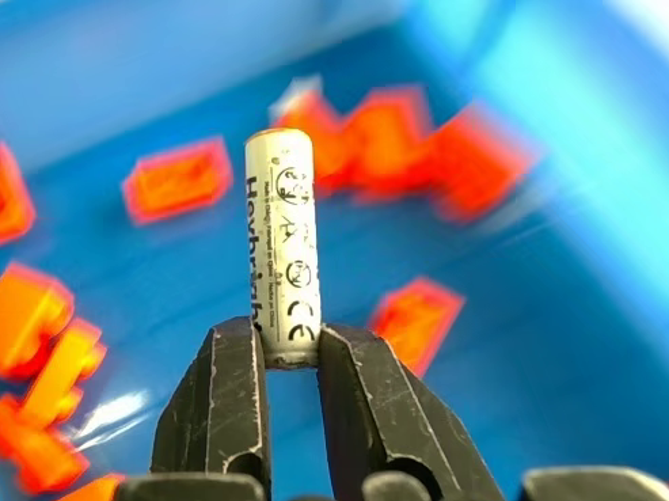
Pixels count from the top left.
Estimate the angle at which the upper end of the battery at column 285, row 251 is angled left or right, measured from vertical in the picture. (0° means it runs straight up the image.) 3 degrees left
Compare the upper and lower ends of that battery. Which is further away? the upper end
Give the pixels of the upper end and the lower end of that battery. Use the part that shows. column 279, row 128 and column 290, row 368
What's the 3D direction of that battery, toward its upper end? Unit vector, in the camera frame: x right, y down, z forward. (-0.07, -0.95, 0.29)
